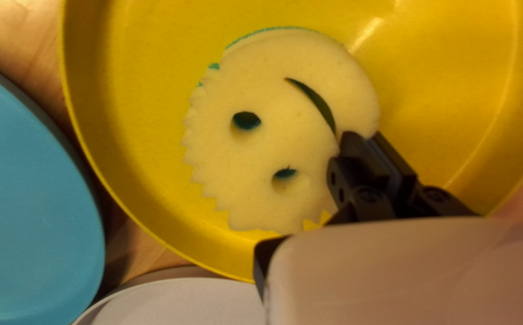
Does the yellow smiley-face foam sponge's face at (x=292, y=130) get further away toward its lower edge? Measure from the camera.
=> yes
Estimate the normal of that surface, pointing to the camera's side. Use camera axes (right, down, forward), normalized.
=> x=0.00, y=0.39, z=-0.92
